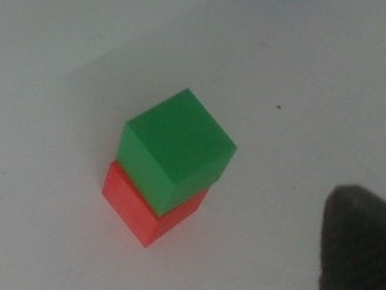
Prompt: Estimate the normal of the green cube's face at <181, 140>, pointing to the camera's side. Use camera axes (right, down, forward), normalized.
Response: (0.22, -0.32, -0.92)

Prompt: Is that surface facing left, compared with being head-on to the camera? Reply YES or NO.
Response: NO

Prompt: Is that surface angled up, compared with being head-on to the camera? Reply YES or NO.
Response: YES

